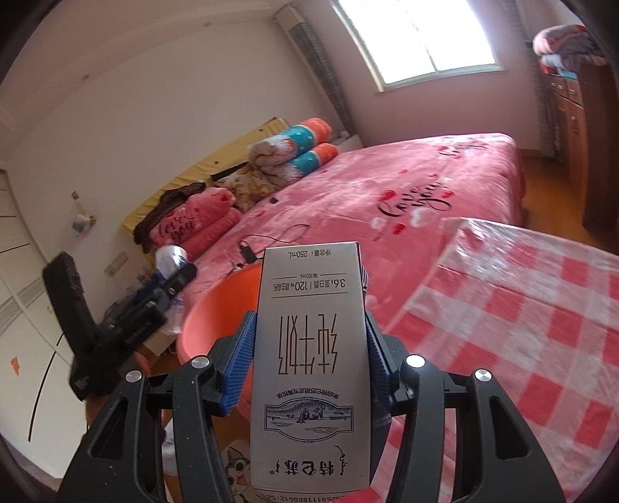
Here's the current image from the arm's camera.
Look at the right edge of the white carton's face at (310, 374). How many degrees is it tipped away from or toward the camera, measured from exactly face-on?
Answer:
Toward by 8°.
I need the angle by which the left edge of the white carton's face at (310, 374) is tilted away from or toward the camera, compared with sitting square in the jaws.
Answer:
Away by 8°.
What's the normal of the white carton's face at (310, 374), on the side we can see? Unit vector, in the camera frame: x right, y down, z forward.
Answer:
x=-0.15, y=-0.54, z=-0.83
